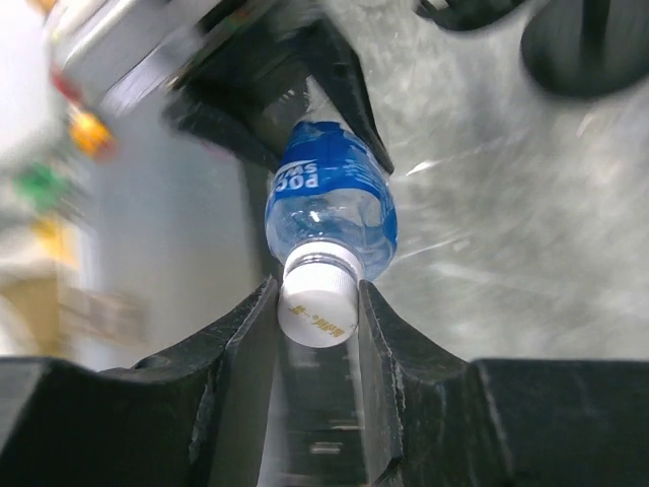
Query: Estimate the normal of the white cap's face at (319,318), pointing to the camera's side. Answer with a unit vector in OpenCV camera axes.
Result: [-0.06, 0.51, -0.86]
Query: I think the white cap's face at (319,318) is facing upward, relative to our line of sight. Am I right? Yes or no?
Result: No.
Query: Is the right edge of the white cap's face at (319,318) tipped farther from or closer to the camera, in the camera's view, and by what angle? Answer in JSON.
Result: {"direction": "closer", "degrees": 5}
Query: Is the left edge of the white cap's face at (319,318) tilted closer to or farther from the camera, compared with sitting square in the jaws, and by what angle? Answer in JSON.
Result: {"direction": "farther", "degrees": 2}
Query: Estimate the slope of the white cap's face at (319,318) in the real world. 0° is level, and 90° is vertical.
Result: 42 deg.
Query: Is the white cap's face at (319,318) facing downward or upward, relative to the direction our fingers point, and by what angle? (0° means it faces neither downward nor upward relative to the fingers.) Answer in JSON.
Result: {"direction": "up", "degrees": 20}
